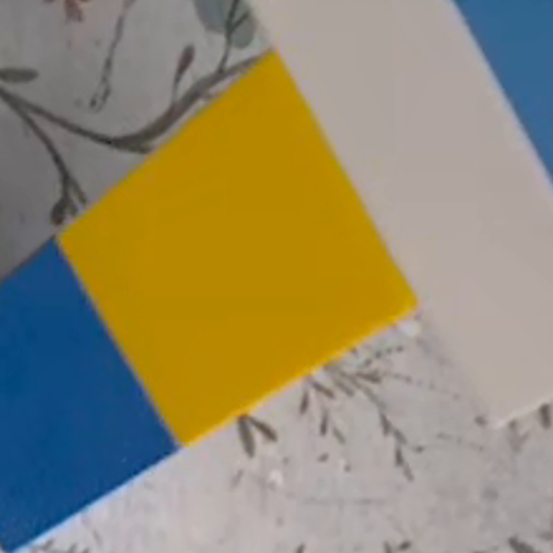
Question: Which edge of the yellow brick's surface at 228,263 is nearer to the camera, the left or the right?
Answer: right

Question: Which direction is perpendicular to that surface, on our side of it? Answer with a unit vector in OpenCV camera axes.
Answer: x=-0.50, y=0.33, z=-0.80

